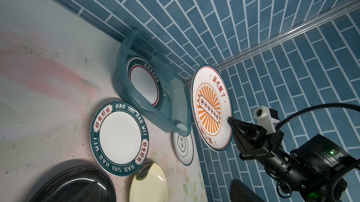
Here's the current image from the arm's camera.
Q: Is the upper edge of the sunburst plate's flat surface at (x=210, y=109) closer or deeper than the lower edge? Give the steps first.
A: Normal (right, down, forward): [0.73, -0.22, -0.65]
Result: Deeper
